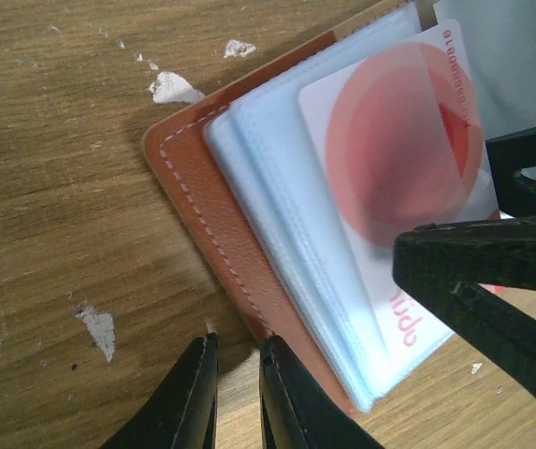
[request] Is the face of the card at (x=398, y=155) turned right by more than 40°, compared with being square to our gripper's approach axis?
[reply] No.
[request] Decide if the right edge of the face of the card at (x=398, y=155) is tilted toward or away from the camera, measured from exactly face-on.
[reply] Away.
